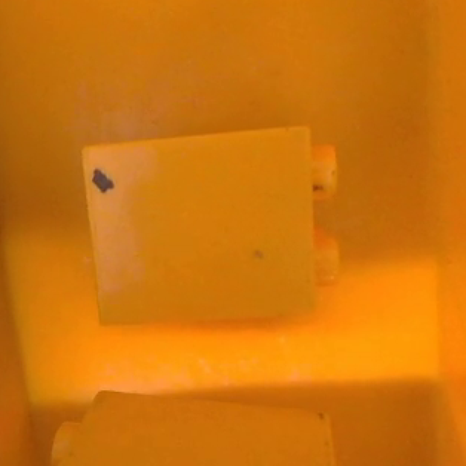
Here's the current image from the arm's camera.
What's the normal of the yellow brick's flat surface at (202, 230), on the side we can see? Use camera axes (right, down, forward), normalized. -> (0.01, 0.10, -1.00)
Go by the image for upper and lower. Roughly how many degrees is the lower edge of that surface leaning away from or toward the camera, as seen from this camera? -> 5° away
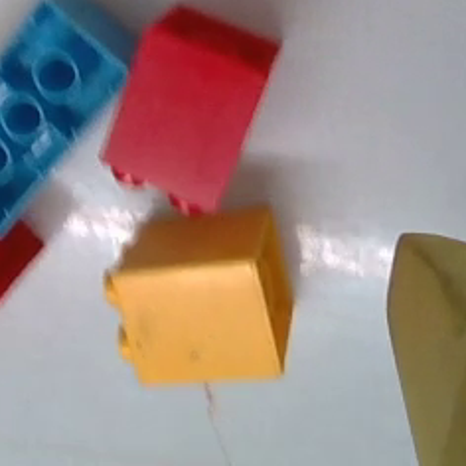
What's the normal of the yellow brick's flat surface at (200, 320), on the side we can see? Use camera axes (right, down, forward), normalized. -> (-0.17, 0.42, -0.89)
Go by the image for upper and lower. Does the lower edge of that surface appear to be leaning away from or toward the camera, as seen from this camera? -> away
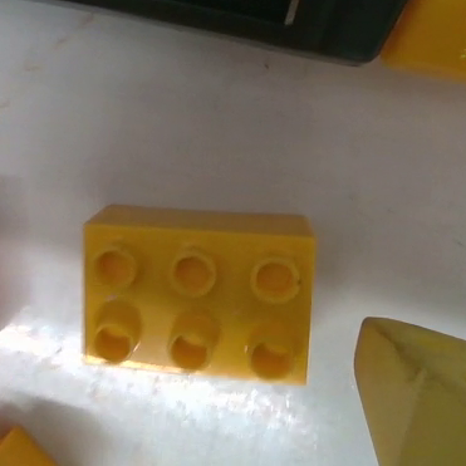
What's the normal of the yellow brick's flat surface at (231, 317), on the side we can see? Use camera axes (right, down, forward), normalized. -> (-0.04, 0.23, -0.97)
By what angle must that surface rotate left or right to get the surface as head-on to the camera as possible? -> turn it 3° right
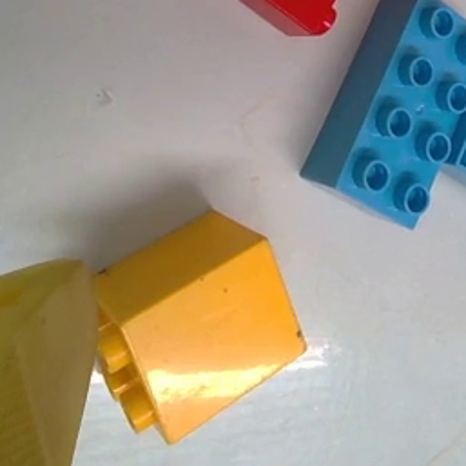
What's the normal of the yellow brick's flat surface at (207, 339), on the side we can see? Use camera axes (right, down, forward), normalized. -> (0.42, 0.22, -0.88)
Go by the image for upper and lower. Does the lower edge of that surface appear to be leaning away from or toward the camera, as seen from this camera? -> away
